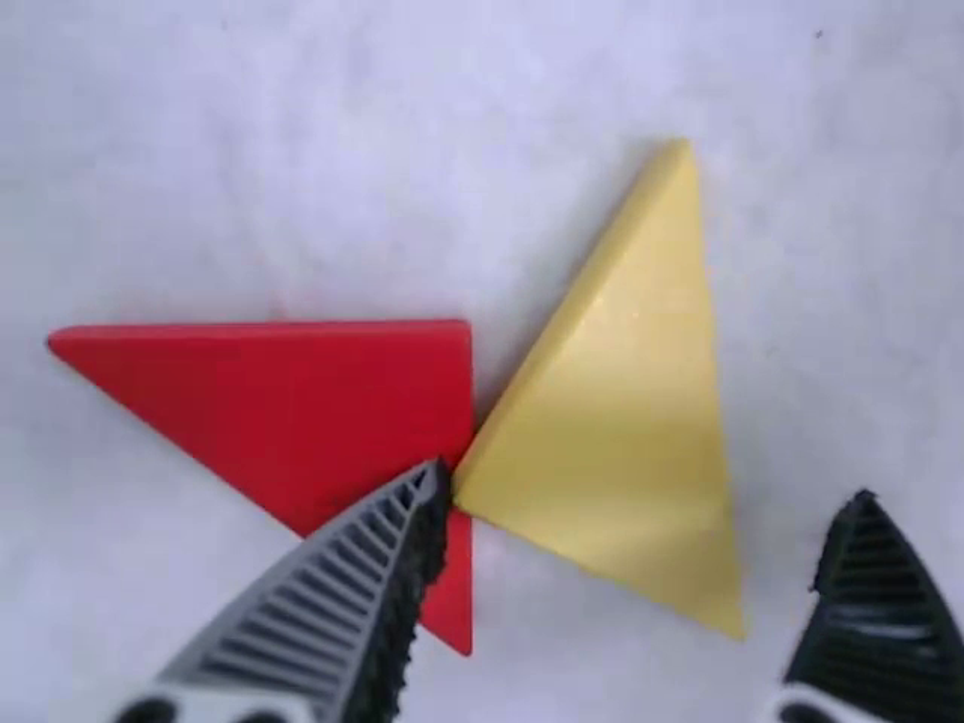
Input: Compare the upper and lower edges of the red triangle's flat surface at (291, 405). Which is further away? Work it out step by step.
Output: Normal (right, down, forward): [0.04, 0.35, -0.94]
Result: the lower edge
